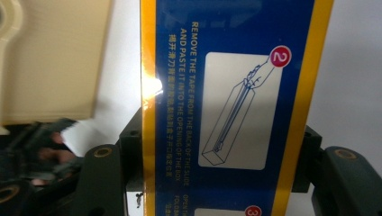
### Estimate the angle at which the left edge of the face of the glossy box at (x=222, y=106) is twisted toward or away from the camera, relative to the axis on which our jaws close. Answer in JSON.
{"direction": "away", "degrees": 2}

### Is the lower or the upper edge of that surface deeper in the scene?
The lower edge.

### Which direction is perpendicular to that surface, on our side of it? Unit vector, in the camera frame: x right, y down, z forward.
x=-0.04, y=0.25, z=-0.97

